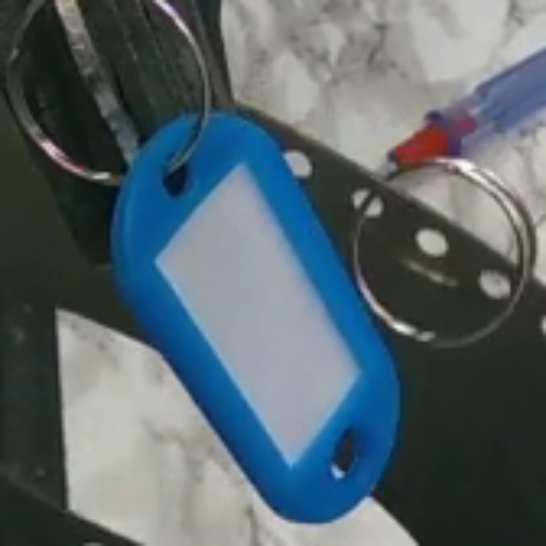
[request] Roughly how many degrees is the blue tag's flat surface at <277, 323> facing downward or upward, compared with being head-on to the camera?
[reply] 3 degrees up
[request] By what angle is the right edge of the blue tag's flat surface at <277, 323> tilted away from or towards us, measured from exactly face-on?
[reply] 43 degrees away
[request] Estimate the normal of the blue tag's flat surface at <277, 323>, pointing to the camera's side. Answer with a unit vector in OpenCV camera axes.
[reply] x=0.68, y=-0.07, z=-0.73
